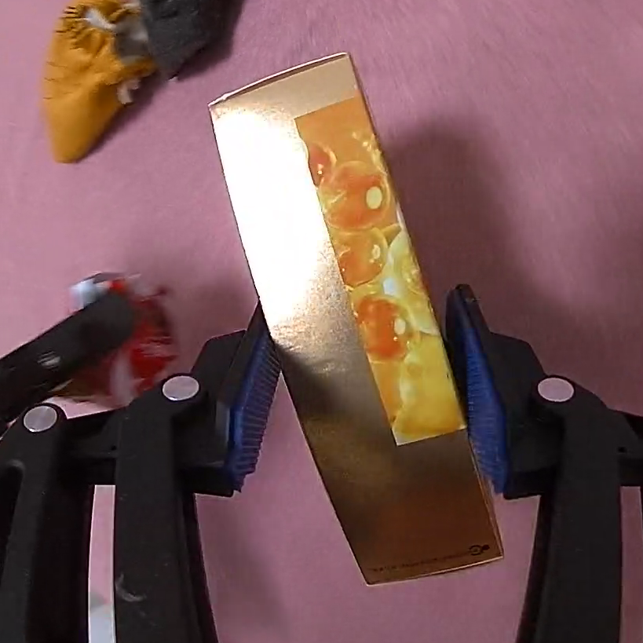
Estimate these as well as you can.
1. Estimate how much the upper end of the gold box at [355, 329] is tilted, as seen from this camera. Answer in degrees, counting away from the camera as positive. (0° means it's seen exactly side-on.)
-7
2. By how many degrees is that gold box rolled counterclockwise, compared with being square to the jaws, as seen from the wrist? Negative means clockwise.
19
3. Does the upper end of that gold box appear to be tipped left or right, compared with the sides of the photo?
left
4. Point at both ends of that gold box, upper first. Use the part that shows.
[280, 71] and [440, 579]
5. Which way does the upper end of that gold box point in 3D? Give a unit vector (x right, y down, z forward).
x=-0.29, y=-0.96, z=-0.05
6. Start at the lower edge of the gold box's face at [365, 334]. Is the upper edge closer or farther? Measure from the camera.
closer
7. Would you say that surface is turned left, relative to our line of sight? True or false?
true
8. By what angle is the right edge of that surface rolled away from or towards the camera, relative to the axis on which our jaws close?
10 degrees towards the camera
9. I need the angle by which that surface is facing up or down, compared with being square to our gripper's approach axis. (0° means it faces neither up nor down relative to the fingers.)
24 degrees up
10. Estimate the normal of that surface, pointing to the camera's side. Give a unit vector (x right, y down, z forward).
x=-0.26, y=0.12, z=-0.96
